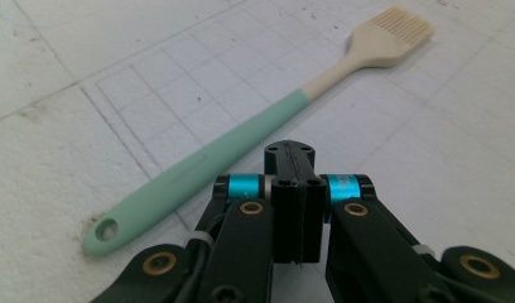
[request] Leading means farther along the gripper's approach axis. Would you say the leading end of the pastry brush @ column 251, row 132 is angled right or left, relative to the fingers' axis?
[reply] Right.
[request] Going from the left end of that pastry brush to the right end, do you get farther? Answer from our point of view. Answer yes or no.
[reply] Yes.
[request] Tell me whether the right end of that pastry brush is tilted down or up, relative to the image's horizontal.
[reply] Up.
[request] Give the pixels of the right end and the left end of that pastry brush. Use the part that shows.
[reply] column 423, row 12 and column 83, row 251
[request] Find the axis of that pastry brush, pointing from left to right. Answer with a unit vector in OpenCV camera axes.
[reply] x=0.75, y=-0.56, z=0.35
